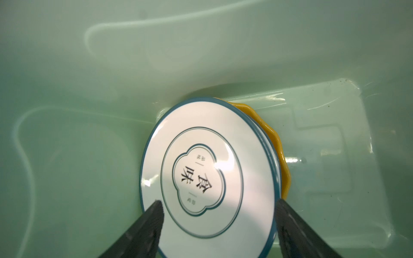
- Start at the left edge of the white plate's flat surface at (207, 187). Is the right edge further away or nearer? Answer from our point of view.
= Nearer.
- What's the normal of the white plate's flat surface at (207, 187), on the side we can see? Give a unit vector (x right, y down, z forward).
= x=-0.46, y=-0.07, z=-0.88
